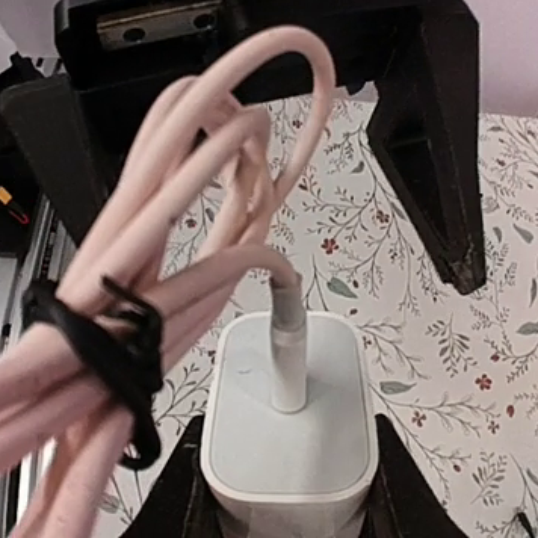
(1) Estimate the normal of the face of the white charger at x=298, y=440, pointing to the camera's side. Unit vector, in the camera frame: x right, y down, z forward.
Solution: [0.00, -0.58, -0.81]
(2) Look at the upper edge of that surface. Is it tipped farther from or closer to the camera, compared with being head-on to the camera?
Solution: Farther from the camera
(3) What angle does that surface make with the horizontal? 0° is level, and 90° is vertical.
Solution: 9°
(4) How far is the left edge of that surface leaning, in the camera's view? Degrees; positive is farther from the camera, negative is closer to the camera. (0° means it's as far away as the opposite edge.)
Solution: -3
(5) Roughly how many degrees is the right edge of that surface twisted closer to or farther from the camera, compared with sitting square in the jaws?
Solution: 2° farther from the camera
